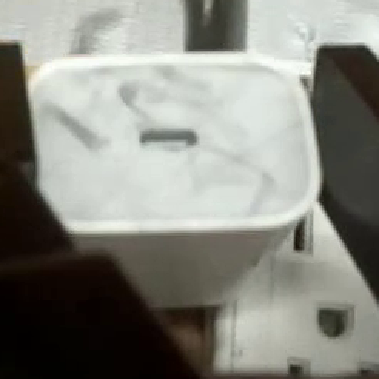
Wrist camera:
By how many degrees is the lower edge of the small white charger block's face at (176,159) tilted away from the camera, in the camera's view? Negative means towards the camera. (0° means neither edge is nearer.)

-22

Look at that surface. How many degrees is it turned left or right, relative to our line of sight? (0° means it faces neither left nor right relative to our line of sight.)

Right by 4°

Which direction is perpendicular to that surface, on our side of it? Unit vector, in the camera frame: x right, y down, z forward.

(0.08, -0.34, -0.94)

